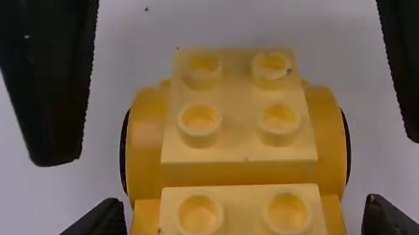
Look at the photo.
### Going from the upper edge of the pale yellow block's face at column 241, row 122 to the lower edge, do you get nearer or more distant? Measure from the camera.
Nearer

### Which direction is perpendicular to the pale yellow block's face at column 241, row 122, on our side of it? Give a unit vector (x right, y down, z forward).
x=-0.04, y=-0.57, z=-0.82

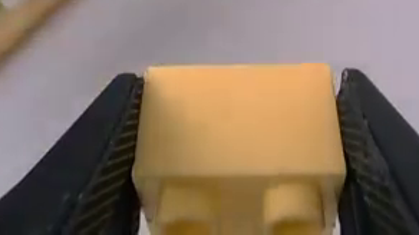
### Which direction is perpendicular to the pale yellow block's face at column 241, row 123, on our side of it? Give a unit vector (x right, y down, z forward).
x=-0.05, y=-0.45, z=-0.89

